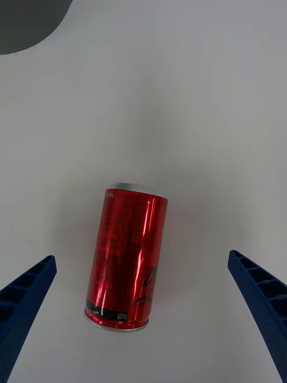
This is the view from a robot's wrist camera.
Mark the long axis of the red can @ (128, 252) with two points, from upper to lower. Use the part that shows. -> (137, 184) and (117, 330)
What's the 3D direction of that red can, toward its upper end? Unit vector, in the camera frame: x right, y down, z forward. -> (0.13, -0.98, 0.12)
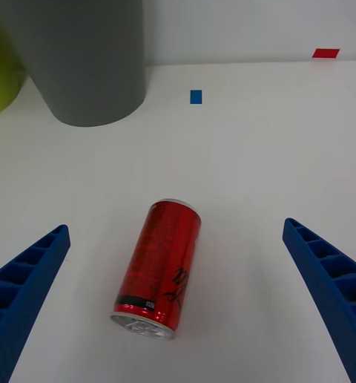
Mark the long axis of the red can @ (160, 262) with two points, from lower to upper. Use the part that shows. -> (140, 334) and (178, 200)
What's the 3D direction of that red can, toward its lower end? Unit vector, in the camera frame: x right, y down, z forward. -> (-0.23, 0.80, -0.56)
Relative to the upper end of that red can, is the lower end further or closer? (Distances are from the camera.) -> closer
